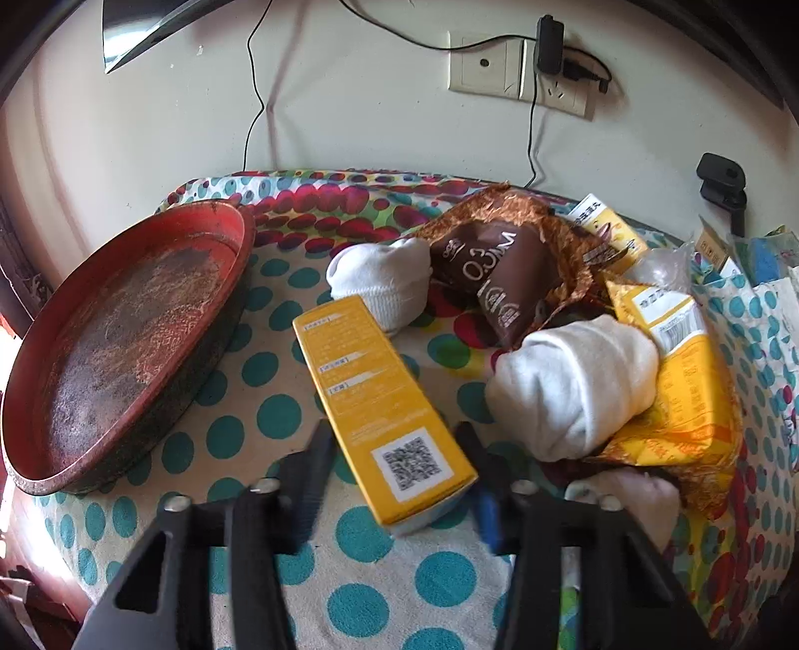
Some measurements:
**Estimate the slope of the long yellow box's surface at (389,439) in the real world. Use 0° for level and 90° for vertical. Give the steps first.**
Normal (right, down, forward): [-0.03, -0.65, -0.76]
Up: [-0.01, -0.68, -0.73]
Result: 2°

